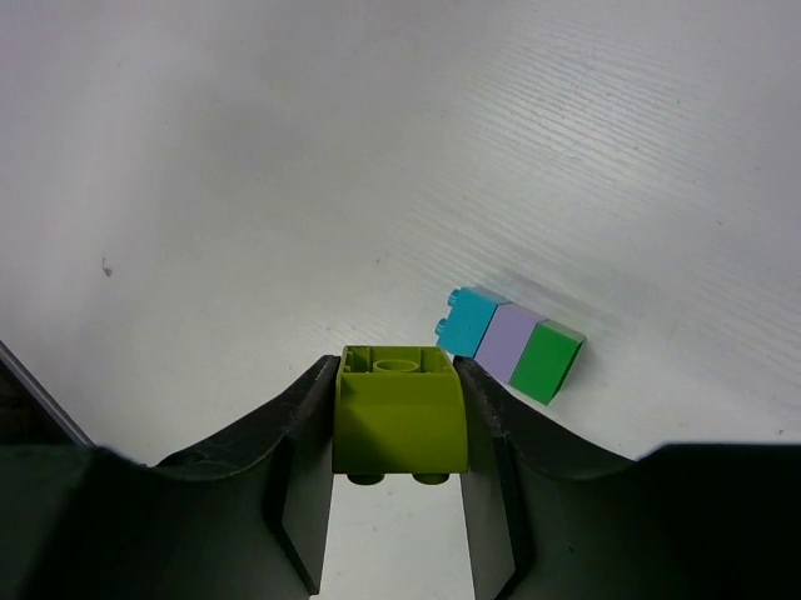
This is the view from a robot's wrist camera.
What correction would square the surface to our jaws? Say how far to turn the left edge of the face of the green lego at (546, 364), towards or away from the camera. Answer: turn it towards the camera by 25°
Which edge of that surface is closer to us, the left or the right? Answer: the right edge
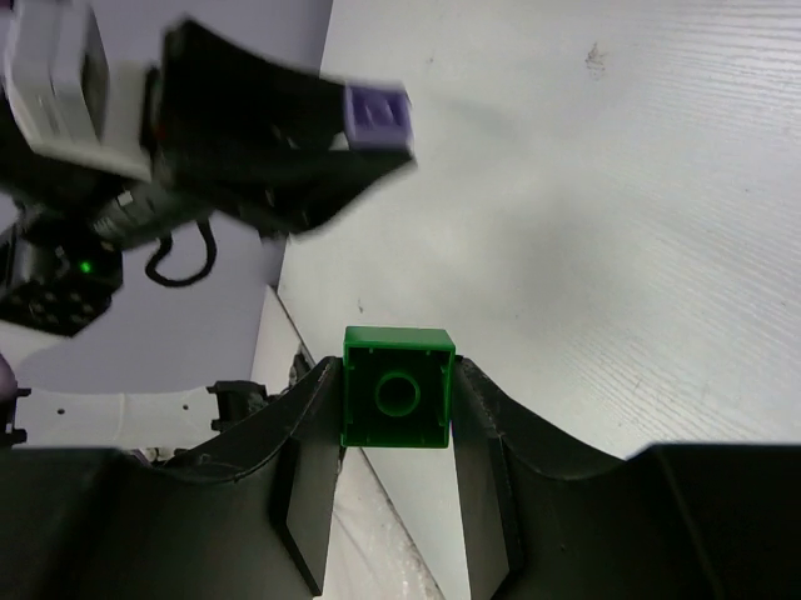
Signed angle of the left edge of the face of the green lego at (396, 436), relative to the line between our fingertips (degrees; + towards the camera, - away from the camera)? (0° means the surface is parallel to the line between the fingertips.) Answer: 8
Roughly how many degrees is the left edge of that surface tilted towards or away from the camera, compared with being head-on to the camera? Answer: towards the camera by 7°
